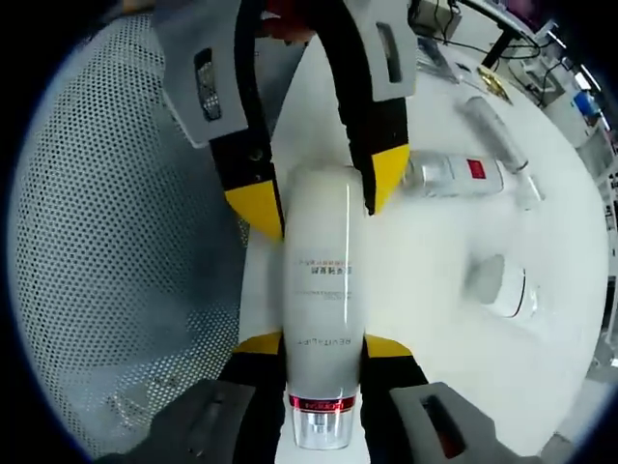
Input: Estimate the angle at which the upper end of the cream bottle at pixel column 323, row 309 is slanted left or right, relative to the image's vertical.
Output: 1 degree right
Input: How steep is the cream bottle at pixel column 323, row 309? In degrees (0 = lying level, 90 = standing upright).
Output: 2 degrees
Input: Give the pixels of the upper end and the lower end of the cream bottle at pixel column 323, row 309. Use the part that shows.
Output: column 326, row 165 and column 319, row 449
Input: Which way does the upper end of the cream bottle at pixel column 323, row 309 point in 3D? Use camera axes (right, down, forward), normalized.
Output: (0.03, -0.98, 0.19)
